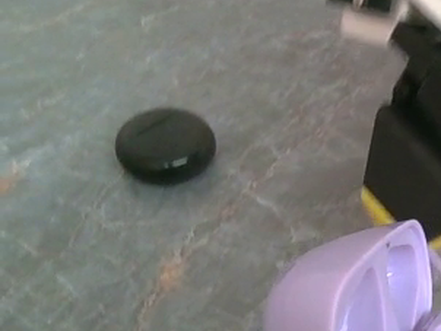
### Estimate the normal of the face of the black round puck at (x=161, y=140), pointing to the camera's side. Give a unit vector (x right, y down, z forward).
x=-0.07, y=-0.67, z=-0.74

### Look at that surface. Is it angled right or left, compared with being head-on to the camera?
Left.

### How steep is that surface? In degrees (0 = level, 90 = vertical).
1°.

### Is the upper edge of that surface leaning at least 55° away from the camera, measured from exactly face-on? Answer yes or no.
No.

